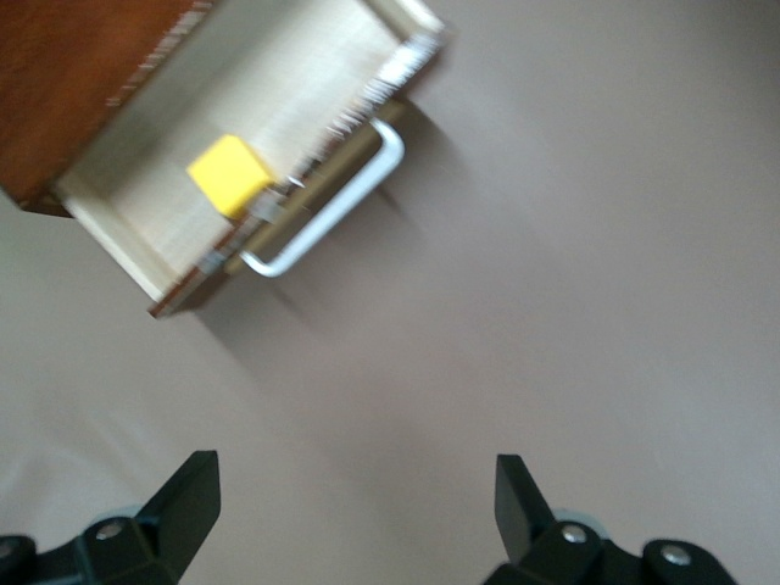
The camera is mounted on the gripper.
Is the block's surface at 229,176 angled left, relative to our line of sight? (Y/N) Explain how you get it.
Normal (right, down, forward): x=-0.10, y=-0.01, z=-0.99
Result: Y
